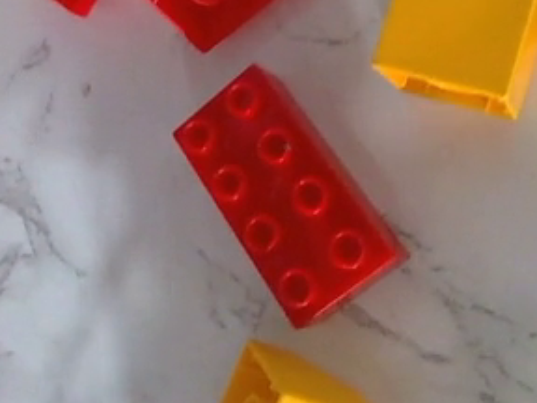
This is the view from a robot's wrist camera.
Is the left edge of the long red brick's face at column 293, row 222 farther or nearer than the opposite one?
farther
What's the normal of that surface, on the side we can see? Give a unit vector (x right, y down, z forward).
[-0.33, -0.05, -0.94]
